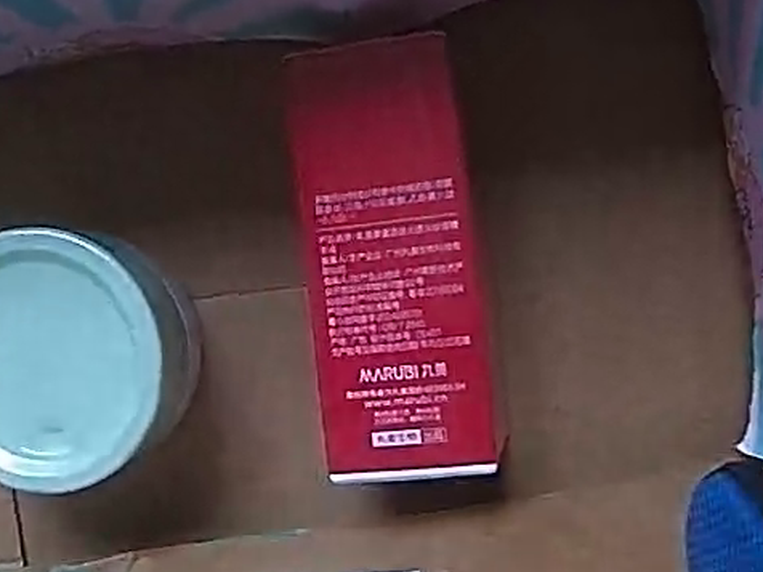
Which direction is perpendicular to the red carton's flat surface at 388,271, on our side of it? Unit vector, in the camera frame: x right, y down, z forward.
[-0.19, 0.08, -0.98]
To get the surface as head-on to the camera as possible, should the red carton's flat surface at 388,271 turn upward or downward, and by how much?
Turn it up by 4 deg
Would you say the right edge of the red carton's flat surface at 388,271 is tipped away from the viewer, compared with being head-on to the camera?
No
